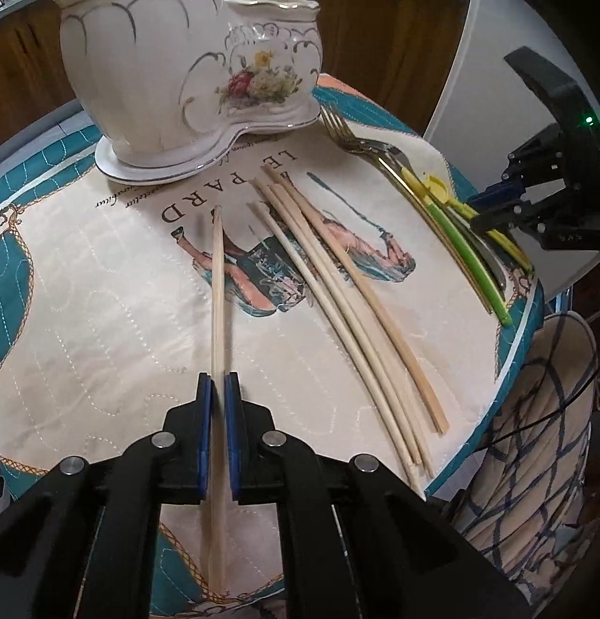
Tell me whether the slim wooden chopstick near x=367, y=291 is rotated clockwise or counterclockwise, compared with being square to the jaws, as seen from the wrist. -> counterclockwise
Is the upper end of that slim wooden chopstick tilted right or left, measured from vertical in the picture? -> left
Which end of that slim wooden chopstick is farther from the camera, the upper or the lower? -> upper
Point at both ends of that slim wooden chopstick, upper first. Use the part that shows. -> x=266, y=164 and x=443, y=433
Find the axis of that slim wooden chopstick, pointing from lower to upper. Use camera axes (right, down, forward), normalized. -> (-0.51, -0.82, 0.25)
